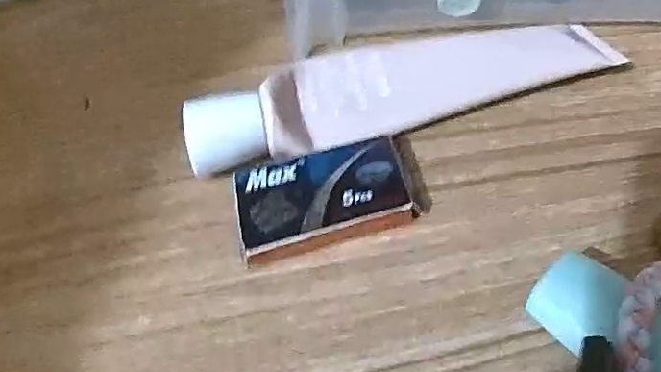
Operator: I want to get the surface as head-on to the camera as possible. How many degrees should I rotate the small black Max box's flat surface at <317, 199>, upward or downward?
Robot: turn it down by 37 degrees
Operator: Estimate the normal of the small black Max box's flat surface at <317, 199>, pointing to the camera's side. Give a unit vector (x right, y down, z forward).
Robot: [-0.15, -0.61, -0.78]
